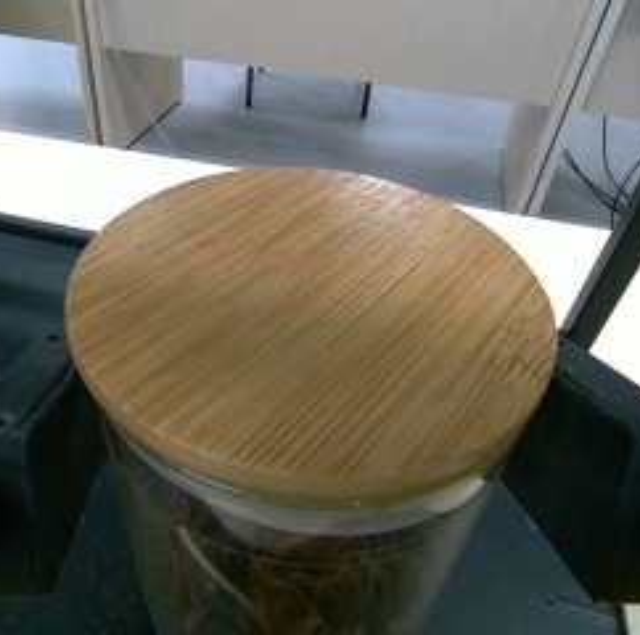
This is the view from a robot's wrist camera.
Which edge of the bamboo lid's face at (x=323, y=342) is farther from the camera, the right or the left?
right
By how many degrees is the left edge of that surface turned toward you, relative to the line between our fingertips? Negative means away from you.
2
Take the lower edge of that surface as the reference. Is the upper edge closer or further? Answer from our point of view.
further
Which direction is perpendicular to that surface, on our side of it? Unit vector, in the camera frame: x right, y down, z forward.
x=0.14, y=-0.74, z=-0.66
